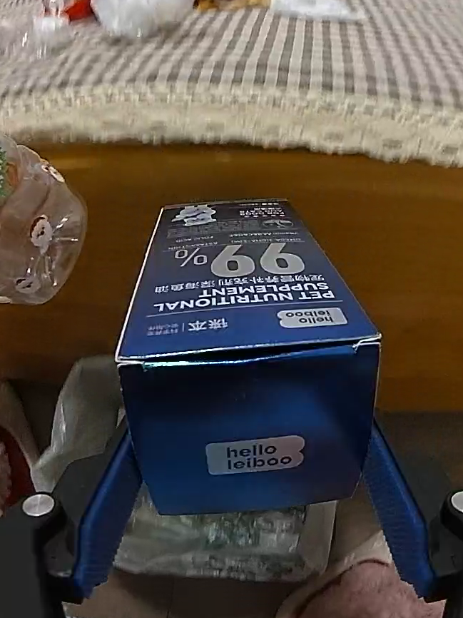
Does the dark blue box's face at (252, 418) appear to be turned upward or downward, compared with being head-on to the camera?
down
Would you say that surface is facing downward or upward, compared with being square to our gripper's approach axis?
down
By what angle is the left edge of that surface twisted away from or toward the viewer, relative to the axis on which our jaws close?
6° toward
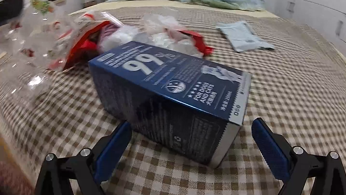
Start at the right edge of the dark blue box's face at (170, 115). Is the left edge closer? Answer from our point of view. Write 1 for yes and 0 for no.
0
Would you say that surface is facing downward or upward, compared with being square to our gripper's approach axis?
down
